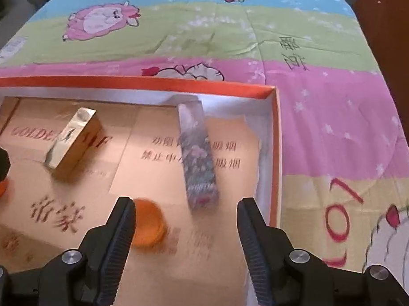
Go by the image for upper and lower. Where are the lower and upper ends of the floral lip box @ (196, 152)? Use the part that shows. (202, 207) and (189, 96)
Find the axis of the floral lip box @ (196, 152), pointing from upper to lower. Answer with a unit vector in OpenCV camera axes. x=0.12, y=0.82, z=-0.56
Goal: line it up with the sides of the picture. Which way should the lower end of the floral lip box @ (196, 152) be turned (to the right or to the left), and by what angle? turn it left by 7 degrees
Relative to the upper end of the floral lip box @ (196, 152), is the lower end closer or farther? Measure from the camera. closer
